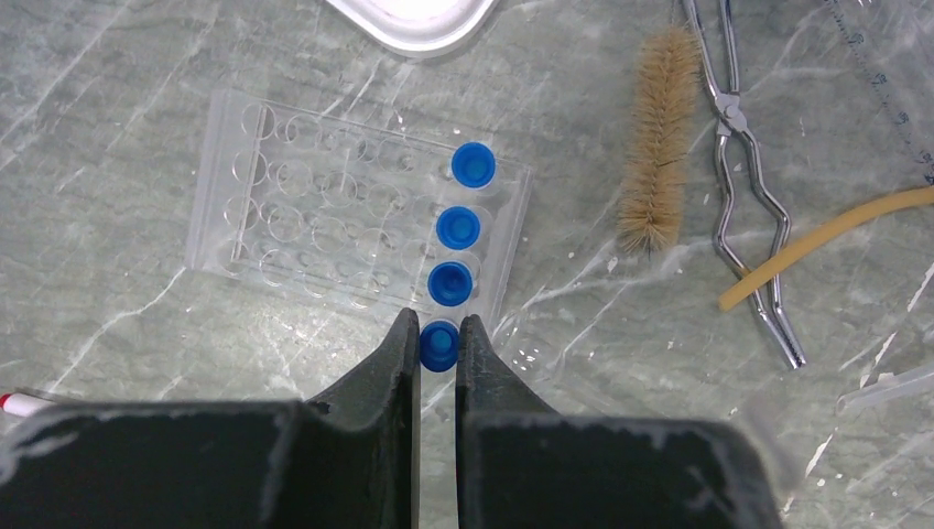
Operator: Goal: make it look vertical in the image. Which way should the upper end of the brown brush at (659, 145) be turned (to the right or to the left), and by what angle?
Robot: Turn it 6° to the left.
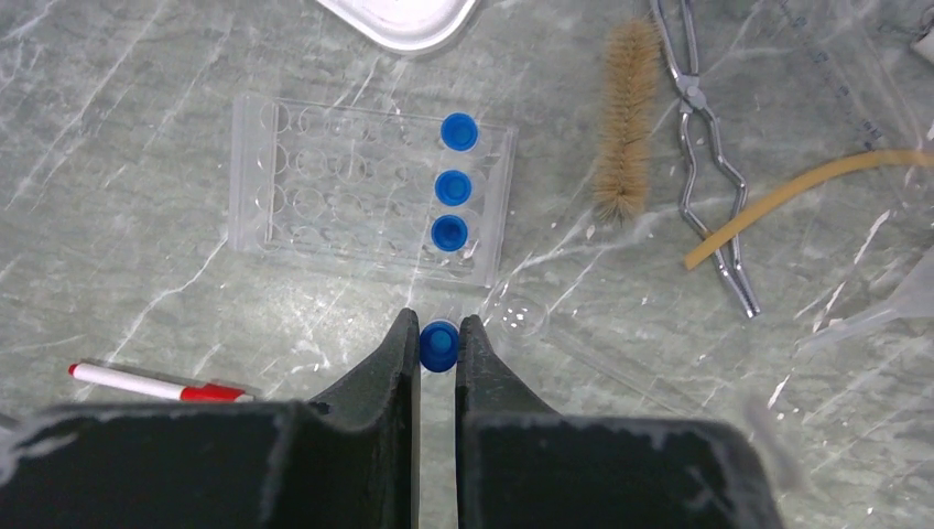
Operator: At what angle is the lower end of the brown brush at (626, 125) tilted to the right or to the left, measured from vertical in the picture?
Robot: 7° to the left.
